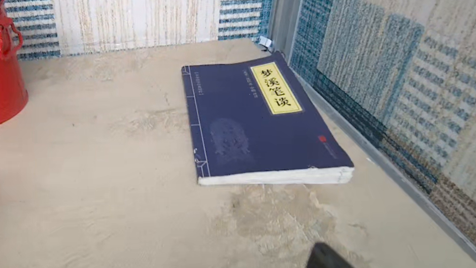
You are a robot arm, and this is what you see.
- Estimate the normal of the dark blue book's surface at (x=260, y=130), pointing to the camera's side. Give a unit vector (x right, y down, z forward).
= [0.05, -0.77, -0.64]
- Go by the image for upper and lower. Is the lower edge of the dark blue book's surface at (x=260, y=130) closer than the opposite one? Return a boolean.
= True
